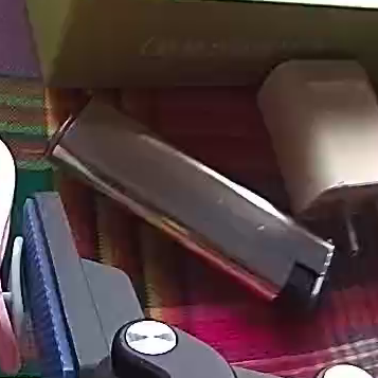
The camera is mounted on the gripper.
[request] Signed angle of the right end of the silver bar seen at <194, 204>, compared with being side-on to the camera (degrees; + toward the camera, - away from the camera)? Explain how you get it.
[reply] Ends: right <323, 288>; left <64, 119>
Axis, left to right (right, down, forward): x=0.84, y=0.54, z=0.08
Result: -6
